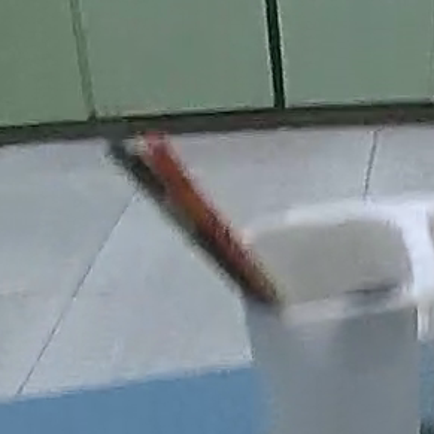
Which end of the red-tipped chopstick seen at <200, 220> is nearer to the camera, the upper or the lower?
Upper.

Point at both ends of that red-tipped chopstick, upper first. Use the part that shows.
<124, 131> and <277, 307>

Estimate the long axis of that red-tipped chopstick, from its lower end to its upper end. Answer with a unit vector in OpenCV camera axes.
[-0.47, -0.55, -0.69]

